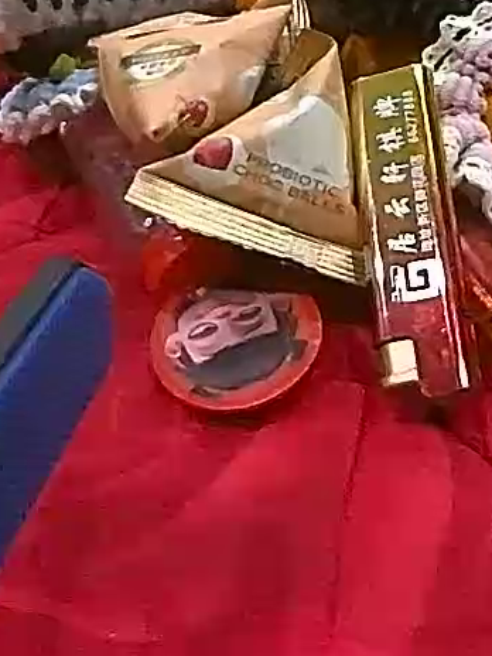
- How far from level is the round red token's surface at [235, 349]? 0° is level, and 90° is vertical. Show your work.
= Normal (right, down, forward): [-0.25, -0.53, -0.81]
Up: [-0.19, -0.61, -0.77]
Result: 6 degrees.
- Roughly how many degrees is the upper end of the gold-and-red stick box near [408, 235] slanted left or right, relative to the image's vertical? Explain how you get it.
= Ends: upper [387, 69]; lower [432, 401]
Result: Left by 8 degrees.
